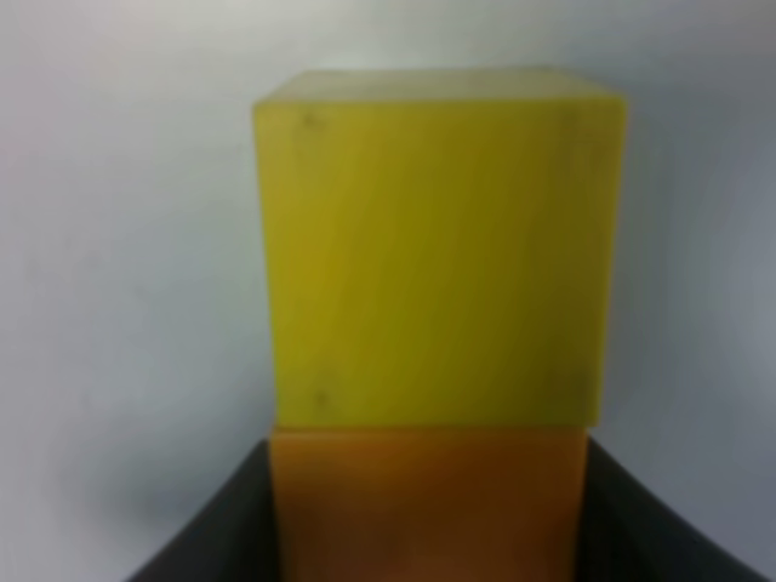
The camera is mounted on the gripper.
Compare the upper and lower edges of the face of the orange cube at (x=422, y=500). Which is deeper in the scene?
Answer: lower
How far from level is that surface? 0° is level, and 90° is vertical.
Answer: 3°
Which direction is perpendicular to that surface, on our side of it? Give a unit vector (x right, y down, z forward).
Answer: x=-0.02, y=0.34, z=-0.94
